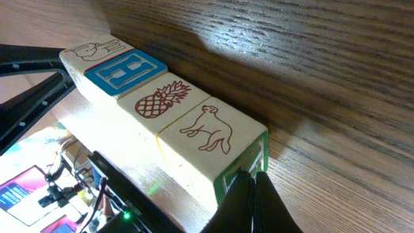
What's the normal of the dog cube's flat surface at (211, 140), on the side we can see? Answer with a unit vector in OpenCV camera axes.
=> [-0.11, -0.71, -0.69]
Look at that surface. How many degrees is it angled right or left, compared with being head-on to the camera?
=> Left by 7 degrees
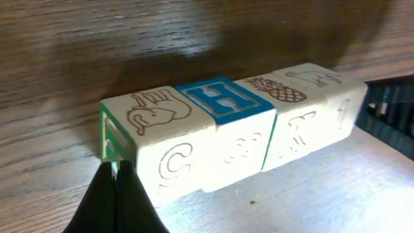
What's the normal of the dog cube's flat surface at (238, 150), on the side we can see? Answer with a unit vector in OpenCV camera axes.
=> [0.63, 0.46, -0.62]
